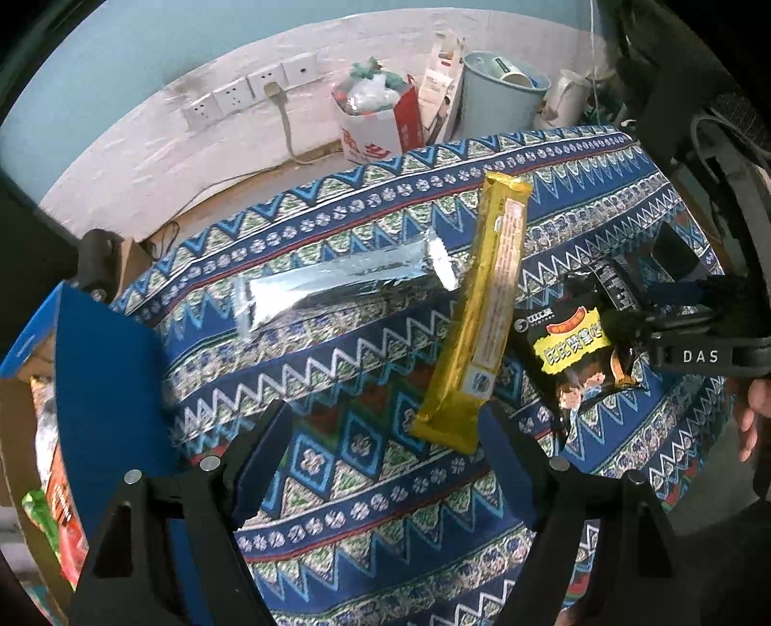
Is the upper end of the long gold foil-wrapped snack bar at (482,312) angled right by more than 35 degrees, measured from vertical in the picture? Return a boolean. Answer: False
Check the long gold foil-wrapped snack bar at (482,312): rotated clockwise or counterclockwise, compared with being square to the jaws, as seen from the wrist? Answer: Clockwise
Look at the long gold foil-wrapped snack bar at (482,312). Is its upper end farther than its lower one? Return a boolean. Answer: True
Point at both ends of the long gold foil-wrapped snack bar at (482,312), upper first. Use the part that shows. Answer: (511,175) and (439,446)
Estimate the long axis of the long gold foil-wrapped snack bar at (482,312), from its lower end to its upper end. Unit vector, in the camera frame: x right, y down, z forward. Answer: x=0.34, y=-0.90, z=0.25
